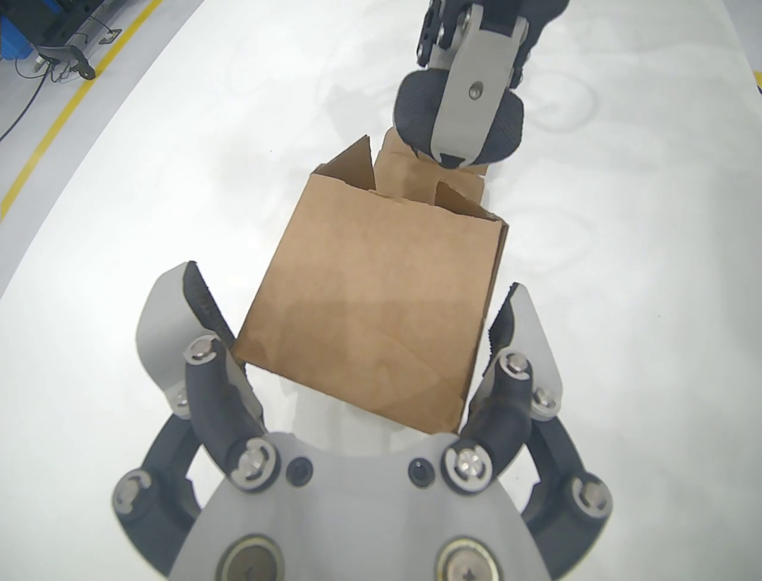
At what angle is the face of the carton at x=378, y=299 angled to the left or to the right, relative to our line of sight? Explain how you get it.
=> Normal (right, down, forward): (-0.03, -0.30, -0.95)
Result: 2° left
